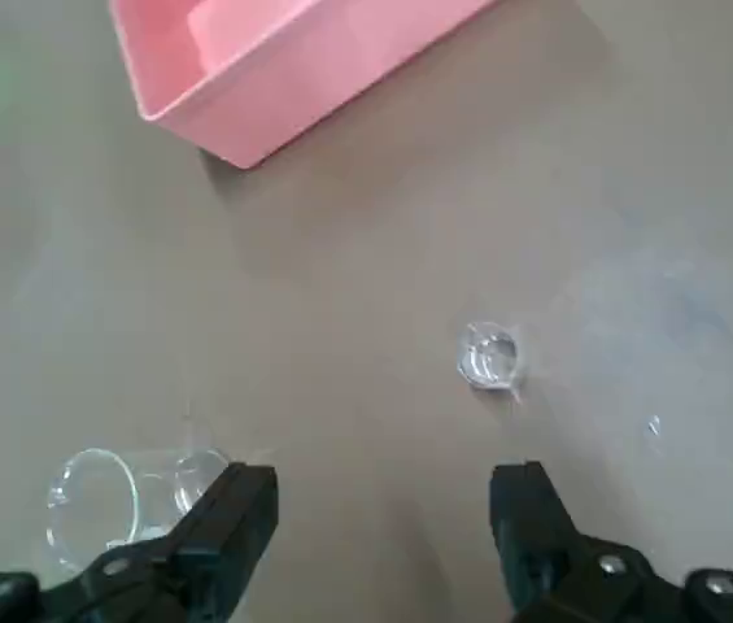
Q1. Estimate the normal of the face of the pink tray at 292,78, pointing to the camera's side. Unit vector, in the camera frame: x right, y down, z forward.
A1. [0.39, 0.87, -0.29]

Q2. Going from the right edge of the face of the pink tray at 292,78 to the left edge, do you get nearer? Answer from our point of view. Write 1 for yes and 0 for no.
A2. 1

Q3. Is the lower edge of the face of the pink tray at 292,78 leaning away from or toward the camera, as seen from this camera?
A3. Away

